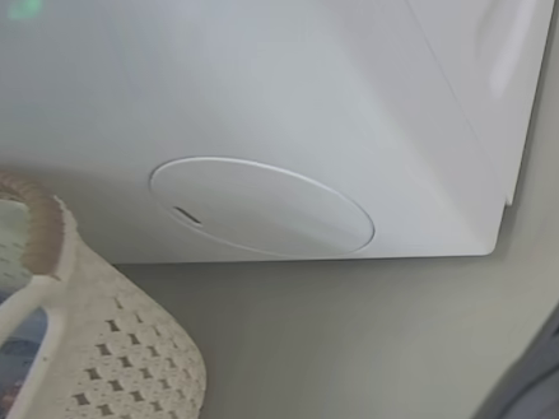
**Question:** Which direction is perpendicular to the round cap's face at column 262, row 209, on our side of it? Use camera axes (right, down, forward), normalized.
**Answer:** x=-0.30, y=0.85, z=-0.43

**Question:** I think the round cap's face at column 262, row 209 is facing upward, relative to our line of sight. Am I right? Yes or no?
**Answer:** no

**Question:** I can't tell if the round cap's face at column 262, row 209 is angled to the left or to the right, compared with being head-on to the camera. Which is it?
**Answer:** left

